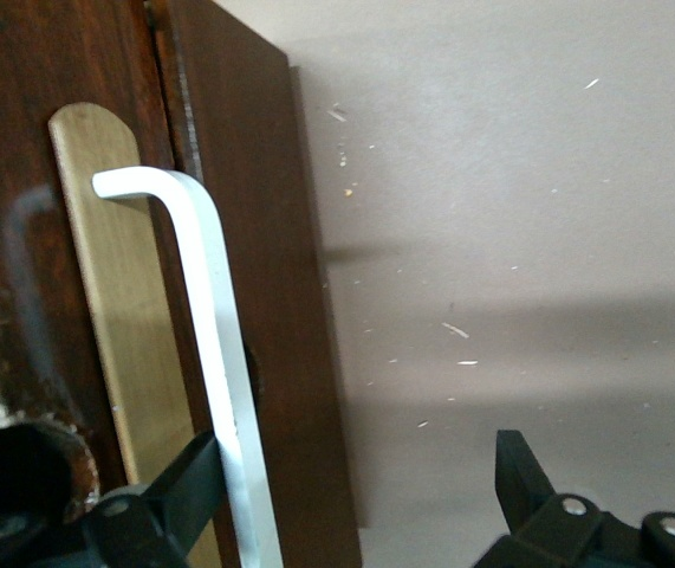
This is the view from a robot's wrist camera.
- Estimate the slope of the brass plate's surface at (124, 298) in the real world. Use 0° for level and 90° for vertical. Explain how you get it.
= Normal (right, down, forward): [0.84, -0.11, -0.52]
Up: [-0.35, 0.17, -0.92]
Result: 80 deg
